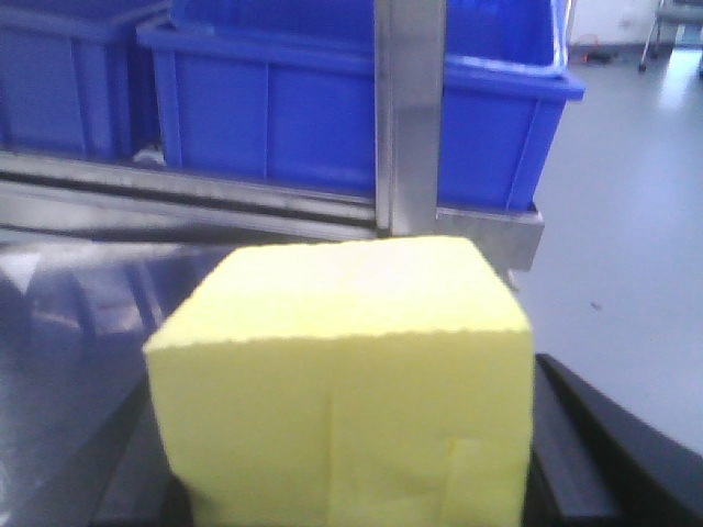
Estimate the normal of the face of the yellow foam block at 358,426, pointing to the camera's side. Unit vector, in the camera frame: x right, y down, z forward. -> [-0.01, 0.40, -0.92]
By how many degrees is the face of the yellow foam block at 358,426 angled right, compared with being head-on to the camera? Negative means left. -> 0
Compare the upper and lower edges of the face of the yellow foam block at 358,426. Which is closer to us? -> upper
